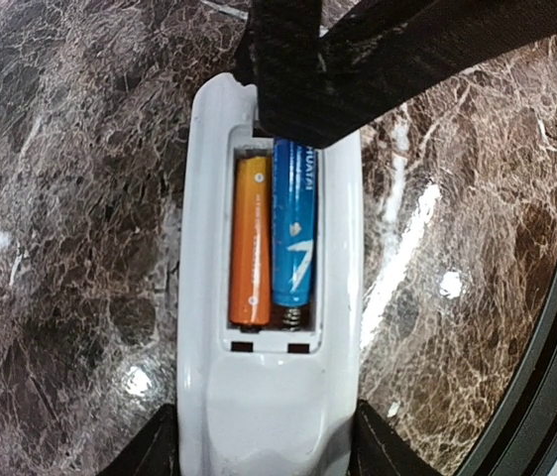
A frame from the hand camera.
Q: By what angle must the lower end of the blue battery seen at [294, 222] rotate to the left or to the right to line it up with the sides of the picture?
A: turn it right by 1 degree
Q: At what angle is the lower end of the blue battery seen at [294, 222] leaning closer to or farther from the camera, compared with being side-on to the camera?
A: closer by 5 degrees
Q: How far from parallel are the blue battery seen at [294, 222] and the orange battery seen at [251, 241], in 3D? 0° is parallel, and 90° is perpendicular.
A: 6 degrees
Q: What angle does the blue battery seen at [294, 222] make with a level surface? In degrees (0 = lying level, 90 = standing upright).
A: 6 degrees
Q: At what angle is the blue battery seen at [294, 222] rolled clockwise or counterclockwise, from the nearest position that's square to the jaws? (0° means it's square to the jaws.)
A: CW by 2 degrees
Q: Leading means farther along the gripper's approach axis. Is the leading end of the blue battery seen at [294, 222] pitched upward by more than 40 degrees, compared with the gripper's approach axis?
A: yes
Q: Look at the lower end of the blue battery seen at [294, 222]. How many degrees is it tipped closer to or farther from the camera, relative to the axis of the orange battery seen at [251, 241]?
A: farther by 6 degrees
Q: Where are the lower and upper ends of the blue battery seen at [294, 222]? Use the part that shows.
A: [292, 306] and [294, 138]
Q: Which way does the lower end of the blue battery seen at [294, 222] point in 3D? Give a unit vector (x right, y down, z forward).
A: [-0.01, 1.00, -0.03]
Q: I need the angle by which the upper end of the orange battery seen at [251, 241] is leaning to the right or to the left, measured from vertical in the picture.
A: right by 1 degree
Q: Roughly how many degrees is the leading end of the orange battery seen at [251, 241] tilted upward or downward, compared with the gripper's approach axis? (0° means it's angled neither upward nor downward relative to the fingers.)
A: up by 59 degrees
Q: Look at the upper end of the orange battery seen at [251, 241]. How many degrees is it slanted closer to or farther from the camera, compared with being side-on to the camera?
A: farther by 7 degrees
